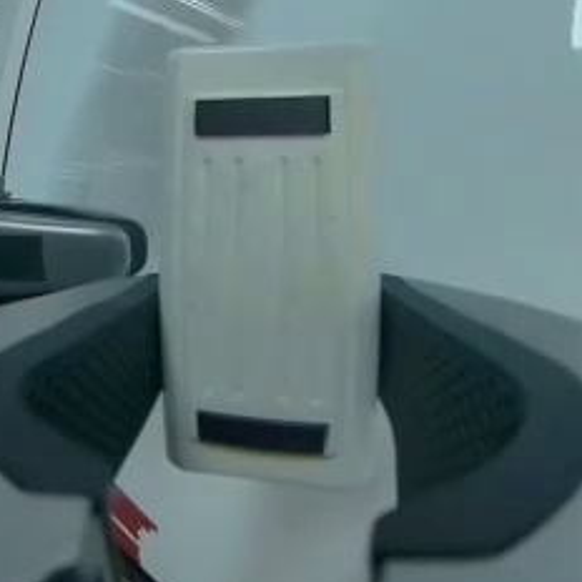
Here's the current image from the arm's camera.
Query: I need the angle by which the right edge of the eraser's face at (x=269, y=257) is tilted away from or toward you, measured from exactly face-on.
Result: 4° toward me
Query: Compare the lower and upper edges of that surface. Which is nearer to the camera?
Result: the upper edge
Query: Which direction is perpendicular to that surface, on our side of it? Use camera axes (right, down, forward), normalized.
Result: [-0.02, 0.26, -0.96]
